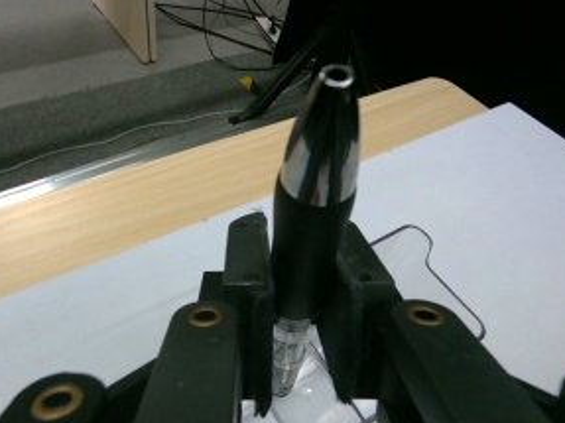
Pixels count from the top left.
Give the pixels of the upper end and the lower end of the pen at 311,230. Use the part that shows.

339,64 and 282,396

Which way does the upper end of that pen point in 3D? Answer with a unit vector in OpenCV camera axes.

[0.08, -0.76, -0.65]

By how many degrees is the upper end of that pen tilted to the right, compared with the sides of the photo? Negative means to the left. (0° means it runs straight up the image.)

10

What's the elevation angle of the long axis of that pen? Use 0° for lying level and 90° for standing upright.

80 deg

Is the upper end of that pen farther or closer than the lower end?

closer

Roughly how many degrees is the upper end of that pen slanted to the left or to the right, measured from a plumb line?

8 deg to the left

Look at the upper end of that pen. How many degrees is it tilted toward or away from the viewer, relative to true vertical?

6 deg away from the viewer

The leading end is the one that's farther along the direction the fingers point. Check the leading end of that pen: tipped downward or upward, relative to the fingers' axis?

downward

